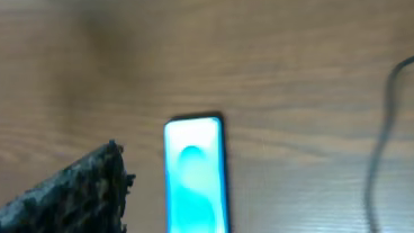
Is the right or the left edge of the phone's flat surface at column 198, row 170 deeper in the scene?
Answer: The left edge
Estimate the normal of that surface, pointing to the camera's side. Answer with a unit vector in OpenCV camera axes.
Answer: (-0.59, 0.05, -0.81)
